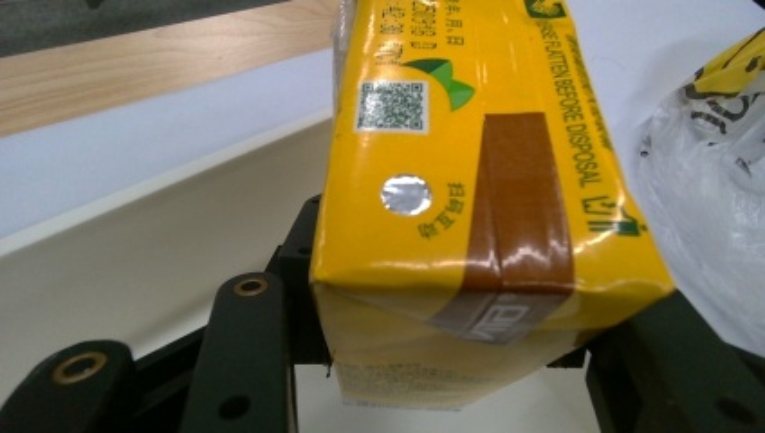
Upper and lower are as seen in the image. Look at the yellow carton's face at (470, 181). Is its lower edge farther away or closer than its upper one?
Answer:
closer
